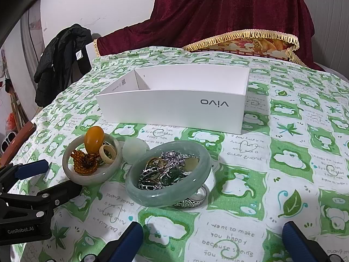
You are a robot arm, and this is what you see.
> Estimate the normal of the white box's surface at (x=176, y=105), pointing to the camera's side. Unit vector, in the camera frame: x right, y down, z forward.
[-0.38, 0.60, -0.70]
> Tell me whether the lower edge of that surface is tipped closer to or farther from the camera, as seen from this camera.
farther
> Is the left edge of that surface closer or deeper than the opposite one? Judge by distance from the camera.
deeper
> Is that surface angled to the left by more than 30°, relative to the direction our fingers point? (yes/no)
no
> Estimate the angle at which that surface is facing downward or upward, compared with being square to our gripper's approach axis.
39° down
